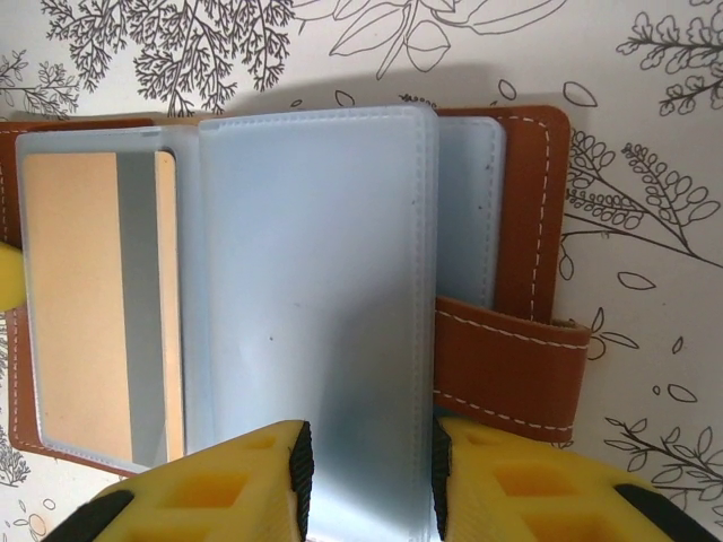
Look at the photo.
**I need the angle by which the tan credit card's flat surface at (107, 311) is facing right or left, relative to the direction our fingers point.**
left by 21 degrees

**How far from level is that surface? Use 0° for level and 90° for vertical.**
1 degree

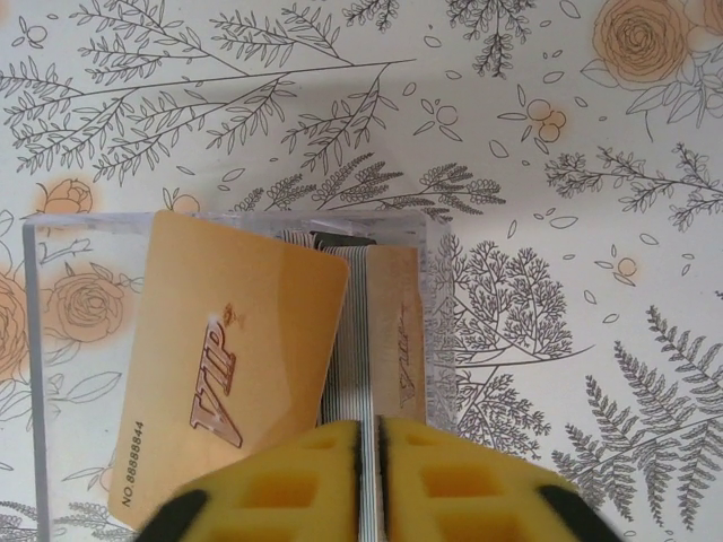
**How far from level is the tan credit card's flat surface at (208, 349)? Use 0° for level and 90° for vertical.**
17 degrees

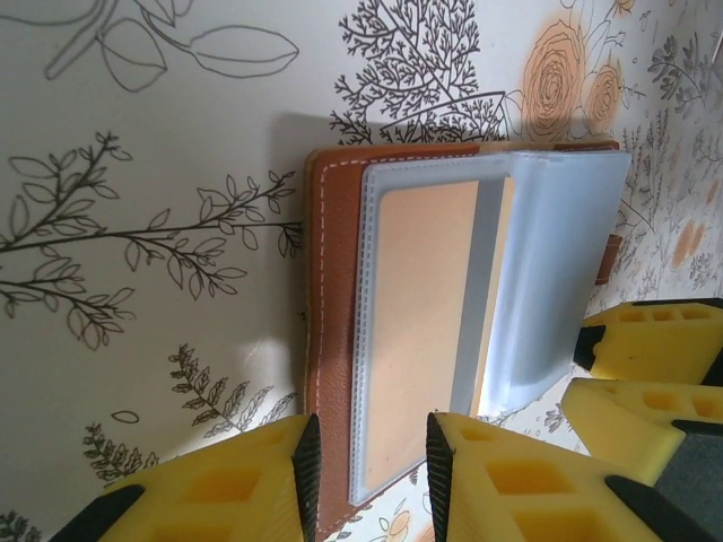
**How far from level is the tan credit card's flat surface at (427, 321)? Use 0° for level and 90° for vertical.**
1 degree

